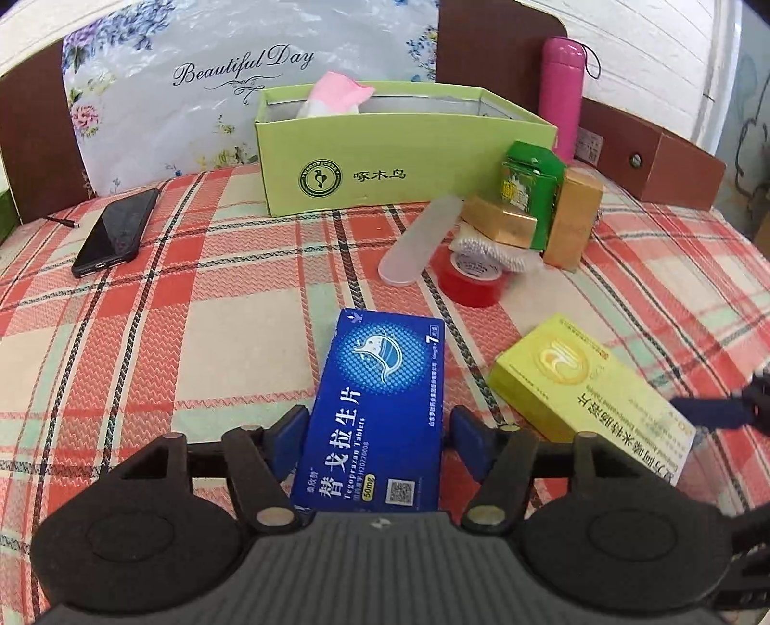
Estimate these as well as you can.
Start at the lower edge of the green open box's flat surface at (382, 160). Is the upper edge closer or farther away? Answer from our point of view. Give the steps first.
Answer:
Normal (right, down, forward): x=0.25, y=0.73, z=-0.64
Result: Closer.
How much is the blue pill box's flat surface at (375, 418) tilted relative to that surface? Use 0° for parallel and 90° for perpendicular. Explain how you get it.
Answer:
Normal (right, down, forward): x=0.06, y=-0.69, z=-0.72
Other normal: x=0.25, y=0.73, z=-0.64
Result: 89°.
